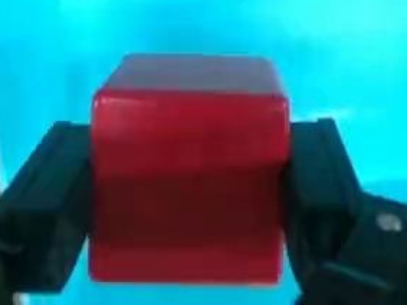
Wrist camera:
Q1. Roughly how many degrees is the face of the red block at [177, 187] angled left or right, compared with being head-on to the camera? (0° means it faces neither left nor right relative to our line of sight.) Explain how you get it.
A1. Normal (right, down, forward): x=-0.05, y=0.45, z=-0.89
Result: 6° left

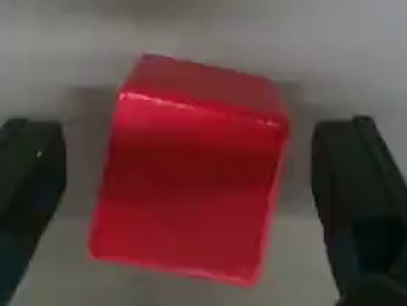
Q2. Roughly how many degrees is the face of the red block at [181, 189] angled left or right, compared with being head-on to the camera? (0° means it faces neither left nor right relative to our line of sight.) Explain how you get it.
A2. Normal (right, down, forward): x=-0.01, y=0.32, z=-0.95
Result: 3° left

